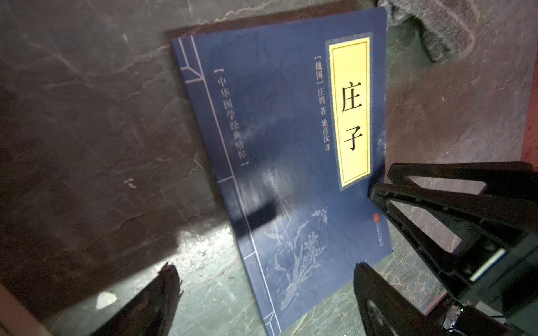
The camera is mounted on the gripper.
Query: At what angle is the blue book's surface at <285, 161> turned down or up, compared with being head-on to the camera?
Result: Down by 9 degrees
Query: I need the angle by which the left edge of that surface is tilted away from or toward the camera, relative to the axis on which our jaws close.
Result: Toward by 24 degrees
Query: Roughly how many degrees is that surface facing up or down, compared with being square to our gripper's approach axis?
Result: Up by 17 degrees
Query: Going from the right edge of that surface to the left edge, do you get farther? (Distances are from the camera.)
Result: No
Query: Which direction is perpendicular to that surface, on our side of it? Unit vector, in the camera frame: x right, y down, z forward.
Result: x=0.41, y=0.17, z=-0.90
